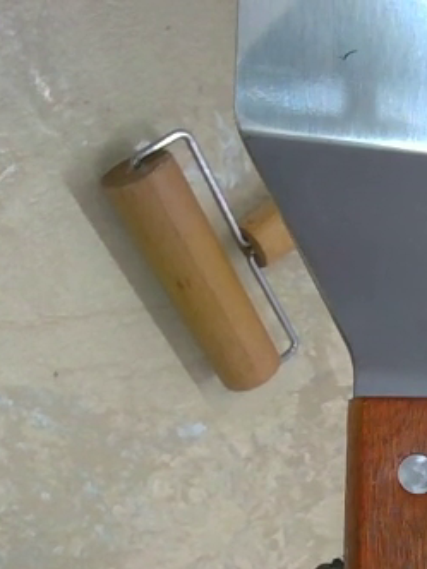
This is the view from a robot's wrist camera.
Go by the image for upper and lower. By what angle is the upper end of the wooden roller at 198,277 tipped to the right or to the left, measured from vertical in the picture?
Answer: to the left by 29°
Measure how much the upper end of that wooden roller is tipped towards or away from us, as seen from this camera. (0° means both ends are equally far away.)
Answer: towards us by 24°
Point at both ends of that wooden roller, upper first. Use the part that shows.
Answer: 131,158 and 259,385
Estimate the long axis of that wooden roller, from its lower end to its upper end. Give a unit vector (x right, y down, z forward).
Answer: [-0.42, -0.81, -0.42]
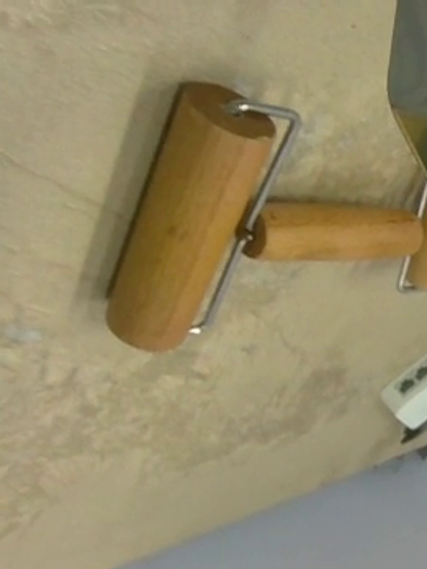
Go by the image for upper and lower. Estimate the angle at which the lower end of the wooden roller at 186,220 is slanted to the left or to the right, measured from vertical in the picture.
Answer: to the left by 22°
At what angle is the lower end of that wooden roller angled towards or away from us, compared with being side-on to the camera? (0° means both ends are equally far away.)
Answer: away from us by 35°
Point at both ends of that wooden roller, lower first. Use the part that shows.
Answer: 136,346 and 238,94
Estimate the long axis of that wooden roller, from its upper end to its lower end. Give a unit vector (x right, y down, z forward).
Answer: [-0.32, 0.73, 0.61]
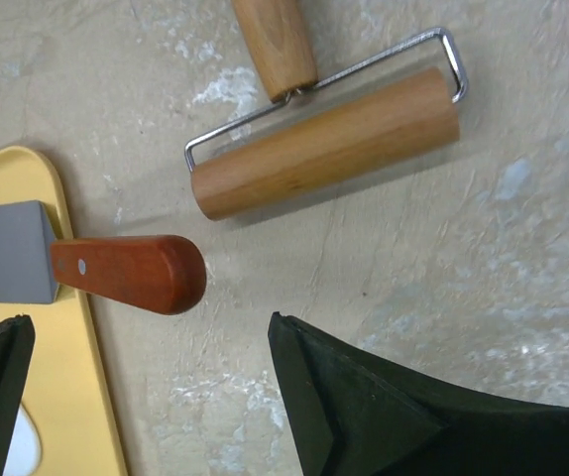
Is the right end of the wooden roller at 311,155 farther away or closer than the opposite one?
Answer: closer
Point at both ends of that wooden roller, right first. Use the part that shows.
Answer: 453,102 and 195,198
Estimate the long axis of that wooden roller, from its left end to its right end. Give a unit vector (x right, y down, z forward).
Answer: [0.93, -0.27, -0.26]
